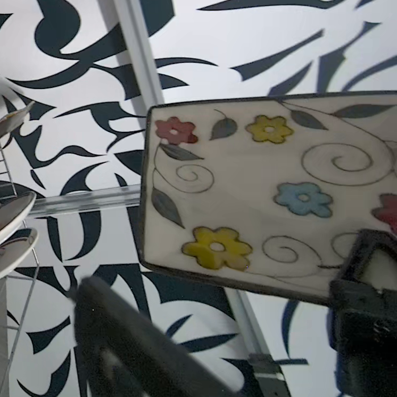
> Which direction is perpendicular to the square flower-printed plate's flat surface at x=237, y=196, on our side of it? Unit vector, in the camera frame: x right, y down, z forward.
[-0.03, -0.58, -0.82]
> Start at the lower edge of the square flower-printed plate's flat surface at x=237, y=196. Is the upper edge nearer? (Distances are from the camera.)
No
